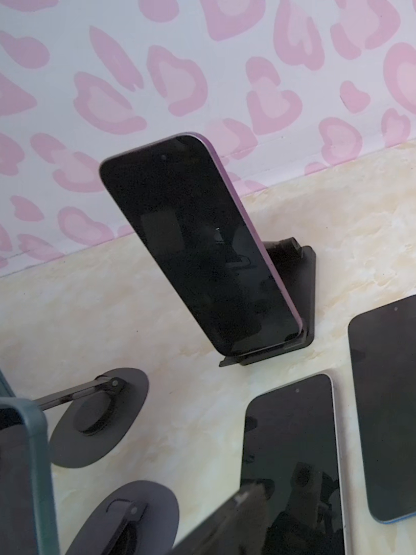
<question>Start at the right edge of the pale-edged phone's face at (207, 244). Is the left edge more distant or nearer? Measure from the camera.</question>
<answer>More distant.</answer>
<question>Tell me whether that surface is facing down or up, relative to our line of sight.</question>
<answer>Down.</answer>
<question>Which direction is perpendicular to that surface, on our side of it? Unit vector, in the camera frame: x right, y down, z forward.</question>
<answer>[-0.39, 0.44, -0.81]</answer>
